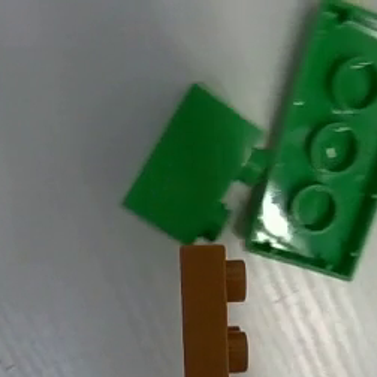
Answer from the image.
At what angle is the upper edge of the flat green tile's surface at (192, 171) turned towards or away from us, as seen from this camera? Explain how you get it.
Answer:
Normal (right, down, forward): [0.01, 0.09, -1.00]
Result: towards by 3 degrees
